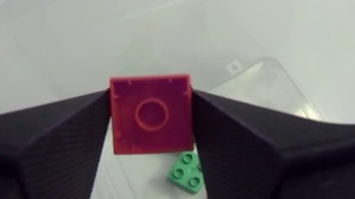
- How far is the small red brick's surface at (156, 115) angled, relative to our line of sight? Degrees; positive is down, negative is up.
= 12
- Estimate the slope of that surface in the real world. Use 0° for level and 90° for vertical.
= 33 degrees
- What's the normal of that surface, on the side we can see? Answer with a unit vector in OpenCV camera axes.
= x=0.11, y=0.15, z=-0.98
